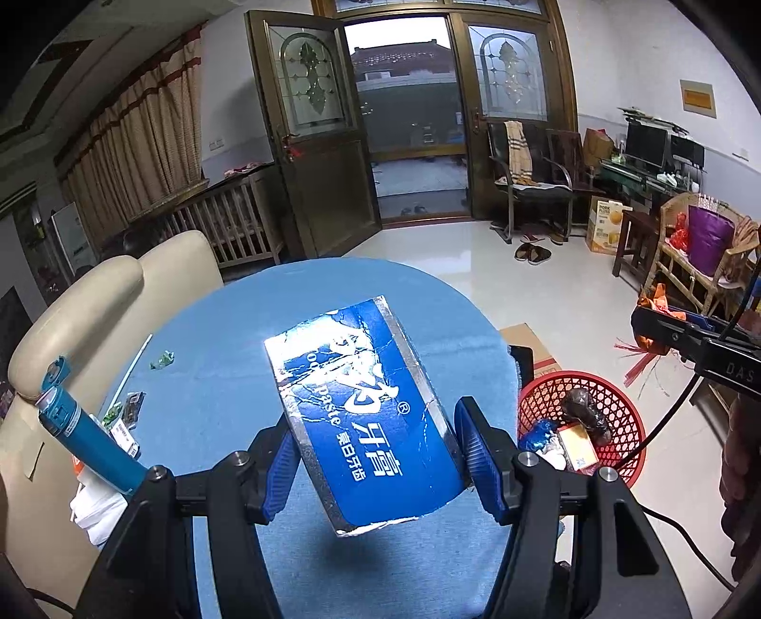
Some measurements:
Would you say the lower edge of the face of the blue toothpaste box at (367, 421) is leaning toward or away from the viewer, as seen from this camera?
Toward
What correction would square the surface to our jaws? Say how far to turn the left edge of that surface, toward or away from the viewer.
0°
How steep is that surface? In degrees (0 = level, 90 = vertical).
24°
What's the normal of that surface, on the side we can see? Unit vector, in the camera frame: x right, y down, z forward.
(0.02, -0.54, -0.84)
